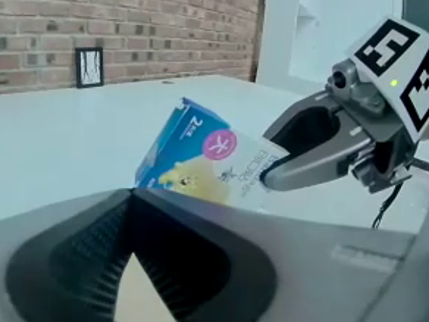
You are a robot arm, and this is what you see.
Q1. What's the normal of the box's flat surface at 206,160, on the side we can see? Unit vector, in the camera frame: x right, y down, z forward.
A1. (0.33, 0.52, -0.79)

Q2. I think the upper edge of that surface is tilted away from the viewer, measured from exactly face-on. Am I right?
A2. no

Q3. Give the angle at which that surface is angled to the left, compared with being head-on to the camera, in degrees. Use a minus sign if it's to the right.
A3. -21

